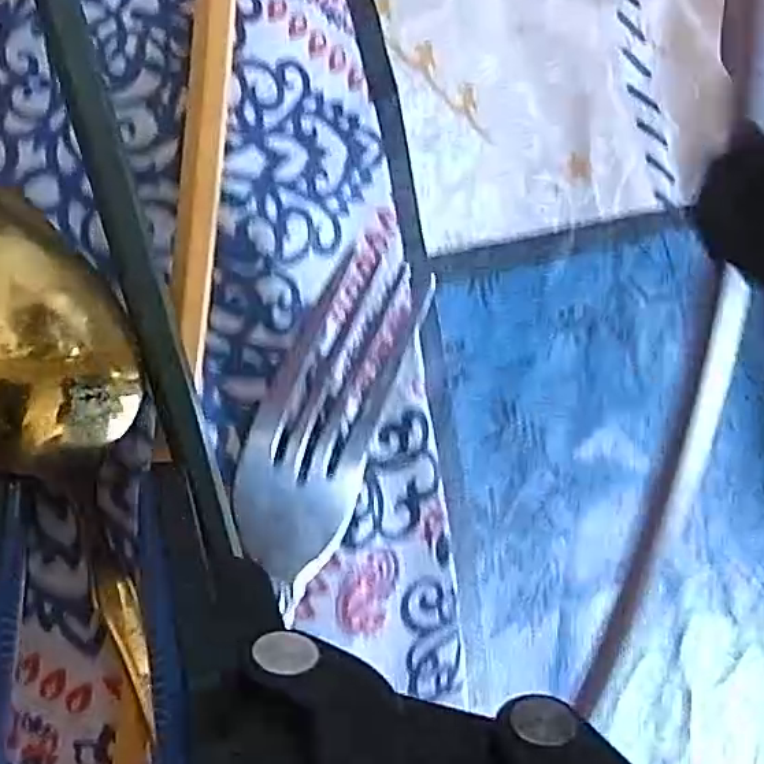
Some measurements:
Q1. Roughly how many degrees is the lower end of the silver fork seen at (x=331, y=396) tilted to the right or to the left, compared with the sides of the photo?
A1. 20° to the left

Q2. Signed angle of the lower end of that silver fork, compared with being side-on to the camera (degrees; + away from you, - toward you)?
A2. -14

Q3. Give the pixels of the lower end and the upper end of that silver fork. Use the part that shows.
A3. (x=259, y=580) and (x=394, y=208)

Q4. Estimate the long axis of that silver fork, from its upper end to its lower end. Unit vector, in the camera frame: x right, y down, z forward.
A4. (-0.31, 0.91, -0.27)

